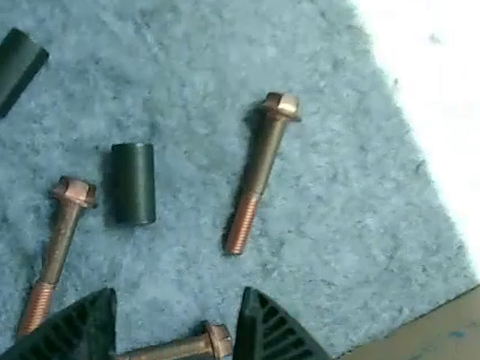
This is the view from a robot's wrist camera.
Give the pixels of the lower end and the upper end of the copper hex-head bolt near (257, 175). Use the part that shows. (232, 255) and (284, 93)
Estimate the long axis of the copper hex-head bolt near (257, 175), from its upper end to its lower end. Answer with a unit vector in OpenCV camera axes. x=-0.30, y=0.95, z=0.00
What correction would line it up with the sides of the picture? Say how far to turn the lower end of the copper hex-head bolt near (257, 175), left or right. turn it 18 deg right
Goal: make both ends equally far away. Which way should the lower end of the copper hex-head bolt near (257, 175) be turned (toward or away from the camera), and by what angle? turn it 1 deg away from the camera
